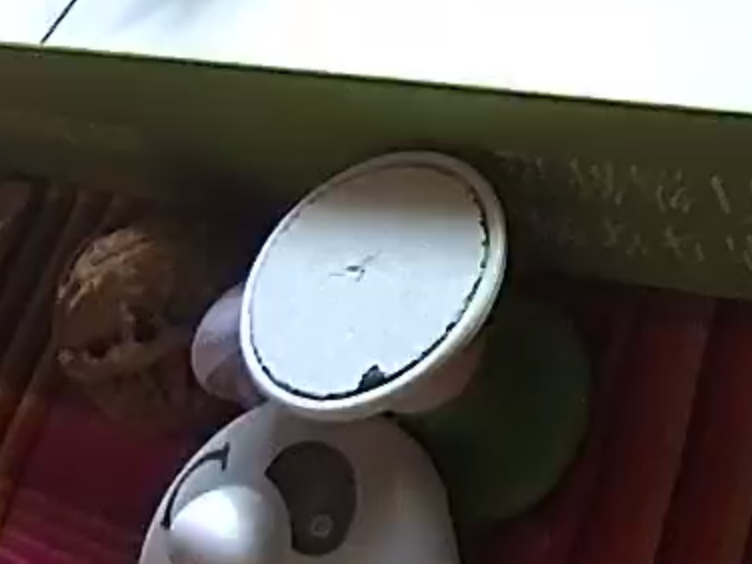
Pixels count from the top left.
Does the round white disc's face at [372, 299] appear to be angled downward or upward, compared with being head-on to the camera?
Up
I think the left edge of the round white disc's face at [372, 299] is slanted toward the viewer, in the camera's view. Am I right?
No
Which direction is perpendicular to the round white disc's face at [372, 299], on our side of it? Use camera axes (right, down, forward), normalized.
(-0.47, -0.56, -0.68)
